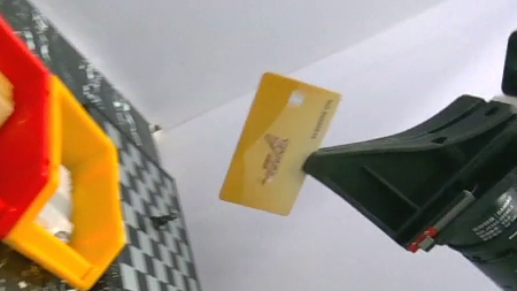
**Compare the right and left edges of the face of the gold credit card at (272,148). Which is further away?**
Right.

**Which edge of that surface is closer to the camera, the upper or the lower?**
Upper.

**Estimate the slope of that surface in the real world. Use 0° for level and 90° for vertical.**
78°.

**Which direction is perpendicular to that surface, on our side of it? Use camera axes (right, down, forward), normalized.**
[0.24, 0.20, -0.95]

